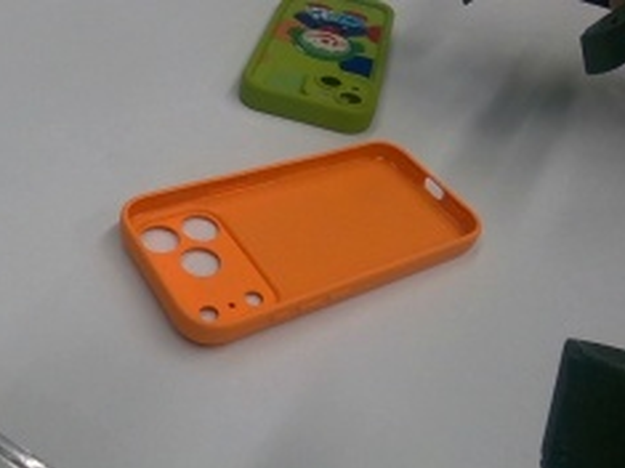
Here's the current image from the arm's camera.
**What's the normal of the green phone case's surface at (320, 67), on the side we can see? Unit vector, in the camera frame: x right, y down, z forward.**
(0.20, -0.74, -0.65)

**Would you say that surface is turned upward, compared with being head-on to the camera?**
yes

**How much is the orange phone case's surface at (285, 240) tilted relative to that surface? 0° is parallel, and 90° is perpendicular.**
3 degrees

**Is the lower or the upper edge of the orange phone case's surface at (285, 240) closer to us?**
lower

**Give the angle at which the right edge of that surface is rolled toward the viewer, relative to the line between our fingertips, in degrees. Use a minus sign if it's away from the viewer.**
-7

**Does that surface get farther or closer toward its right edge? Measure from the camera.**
farther

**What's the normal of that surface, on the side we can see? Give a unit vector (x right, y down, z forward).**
(0.24, -0.72, -0.65)

